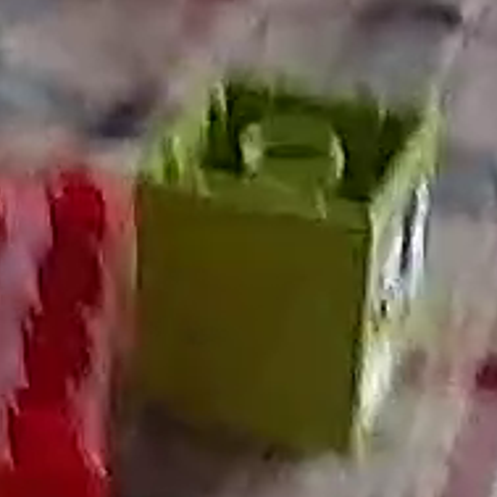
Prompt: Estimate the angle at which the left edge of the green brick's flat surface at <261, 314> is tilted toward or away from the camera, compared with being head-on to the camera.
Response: Away from the camera by 22 deg

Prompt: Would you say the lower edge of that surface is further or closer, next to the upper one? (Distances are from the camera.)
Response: Further

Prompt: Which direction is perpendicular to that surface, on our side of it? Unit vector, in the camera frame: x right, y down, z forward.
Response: x=-0.32, y=0.48, z=-0.82

